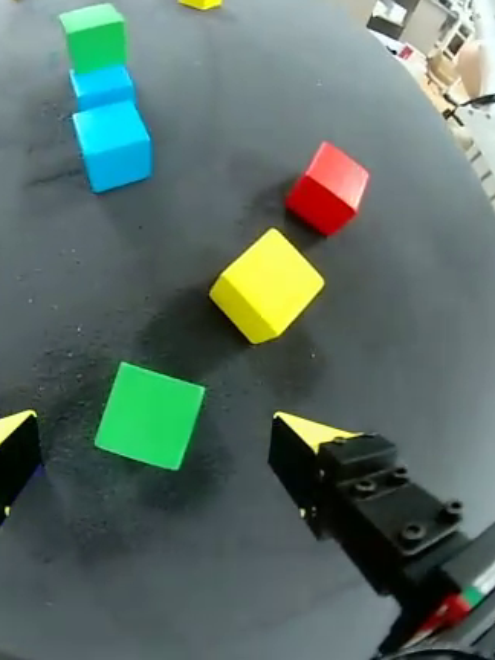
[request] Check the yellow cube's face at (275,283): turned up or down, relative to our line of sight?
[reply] up
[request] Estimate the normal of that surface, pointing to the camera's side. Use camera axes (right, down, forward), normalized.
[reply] x=0.29, y=-0.17, z=-0.94
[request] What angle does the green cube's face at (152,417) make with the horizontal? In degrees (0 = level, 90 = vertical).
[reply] 0 degrees
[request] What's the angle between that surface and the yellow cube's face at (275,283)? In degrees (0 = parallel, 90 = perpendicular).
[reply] 1 degree
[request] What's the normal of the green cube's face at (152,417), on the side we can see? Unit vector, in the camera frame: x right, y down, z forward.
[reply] x=0.29, y=-0.16, z=-0.94
